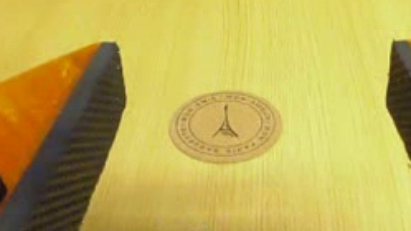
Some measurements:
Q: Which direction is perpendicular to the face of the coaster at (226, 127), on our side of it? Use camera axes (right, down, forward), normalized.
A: (-0.09, -0.60, -0.80)
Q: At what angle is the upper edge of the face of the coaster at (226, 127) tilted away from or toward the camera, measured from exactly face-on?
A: 35° away
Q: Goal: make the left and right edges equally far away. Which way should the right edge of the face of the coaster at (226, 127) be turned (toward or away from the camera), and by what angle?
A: Turn it 5° away from the camera
